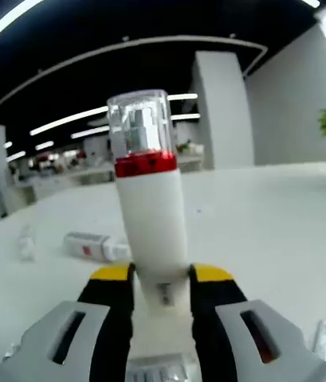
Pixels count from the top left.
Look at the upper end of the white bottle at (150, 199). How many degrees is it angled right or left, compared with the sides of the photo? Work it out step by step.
Ends: upper (138, 91); lower (165, 306)
Result: 7° left.
